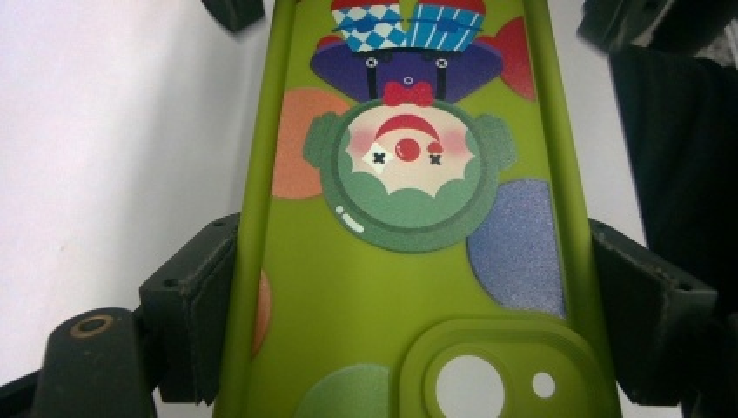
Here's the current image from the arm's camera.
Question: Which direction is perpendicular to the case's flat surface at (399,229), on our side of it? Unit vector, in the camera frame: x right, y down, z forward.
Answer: (-0.03, -0.33, -0.94)

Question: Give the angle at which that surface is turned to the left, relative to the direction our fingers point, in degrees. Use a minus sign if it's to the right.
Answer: 2

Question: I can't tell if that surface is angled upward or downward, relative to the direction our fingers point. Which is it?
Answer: Up

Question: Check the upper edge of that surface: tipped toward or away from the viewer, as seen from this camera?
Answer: Away

